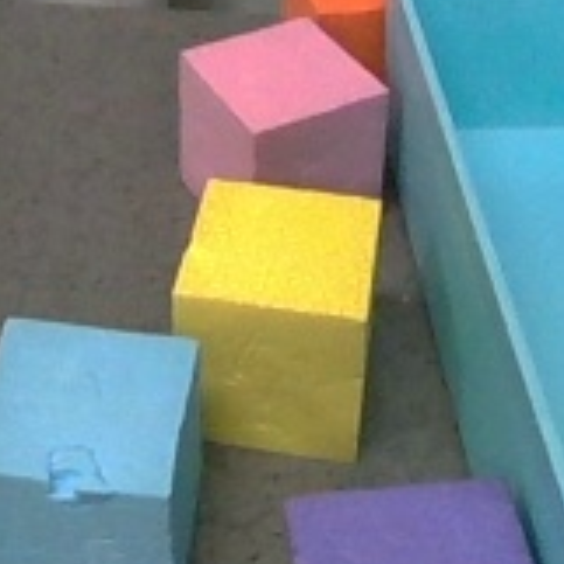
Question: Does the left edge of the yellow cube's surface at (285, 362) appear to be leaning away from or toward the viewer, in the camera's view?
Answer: Away

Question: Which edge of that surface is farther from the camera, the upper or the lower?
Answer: Lower

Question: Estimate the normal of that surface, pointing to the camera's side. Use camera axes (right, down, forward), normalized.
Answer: [-0.16, 0.65, -0.74]

